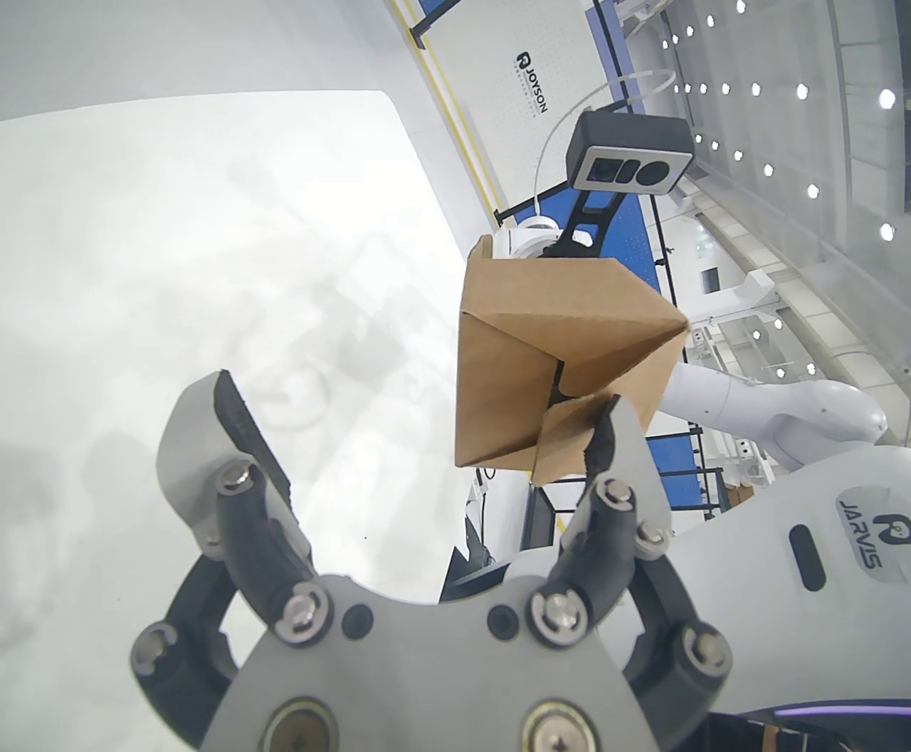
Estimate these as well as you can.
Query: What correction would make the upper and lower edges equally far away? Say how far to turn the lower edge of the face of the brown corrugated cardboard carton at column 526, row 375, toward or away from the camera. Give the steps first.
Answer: Normal (right, down, forward): (-0.11, 0.61, -0.79)
Result: Turn it 37° toward the camera.
